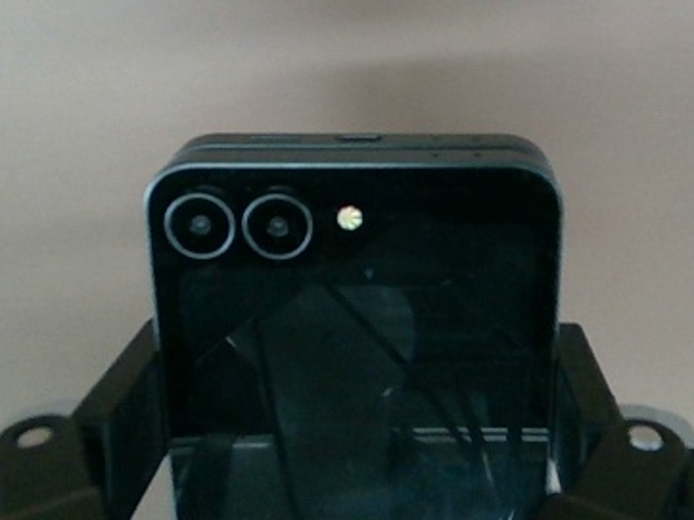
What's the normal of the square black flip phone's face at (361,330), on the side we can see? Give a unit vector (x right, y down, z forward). [-0.08, 0.42, -0.90]
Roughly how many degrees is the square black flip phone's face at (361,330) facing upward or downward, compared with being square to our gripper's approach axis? 6° downward
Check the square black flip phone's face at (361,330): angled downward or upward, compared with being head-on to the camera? downward
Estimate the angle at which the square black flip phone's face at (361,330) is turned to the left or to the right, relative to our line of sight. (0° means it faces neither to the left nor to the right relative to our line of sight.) 4° to the left
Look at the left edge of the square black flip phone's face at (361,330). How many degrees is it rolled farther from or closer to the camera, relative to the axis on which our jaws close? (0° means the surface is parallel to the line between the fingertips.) 0°
